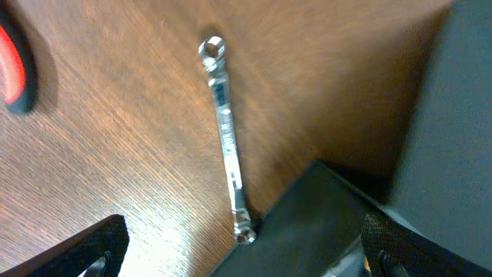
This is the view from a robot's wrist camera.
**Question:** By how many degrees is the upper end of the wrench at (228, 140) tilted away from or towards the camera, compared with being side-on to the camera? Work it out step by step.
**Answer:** Ends: upper (211, 36); lower (245, 244)
Axis, lower to upper (right, down, forward): x=-0.13, y=-0.93, z=-0.33
Result: 23 degrees towards.

